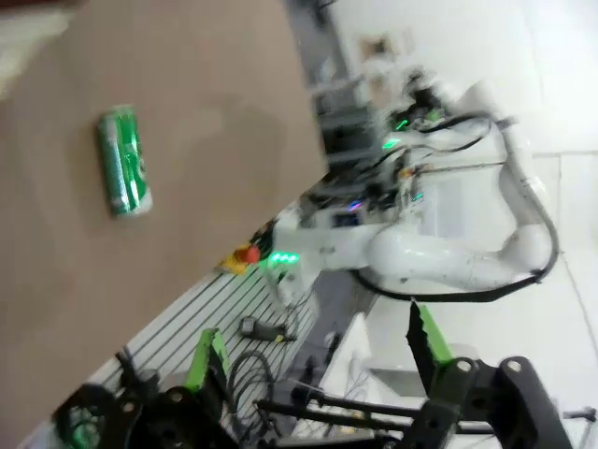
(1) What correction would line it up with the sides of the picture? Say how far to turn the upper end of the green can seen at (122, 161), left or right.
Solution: turn it 9 degrees right
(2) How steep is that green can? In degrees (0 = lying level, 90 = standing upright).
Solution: 2 degrees
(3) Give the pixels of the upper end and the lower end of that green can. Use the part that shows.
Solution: (115, 106) and (132, 215)
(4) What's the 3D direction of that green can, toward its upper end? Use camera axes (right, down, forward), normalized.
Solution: (-0.14, -0.97, -0.20)
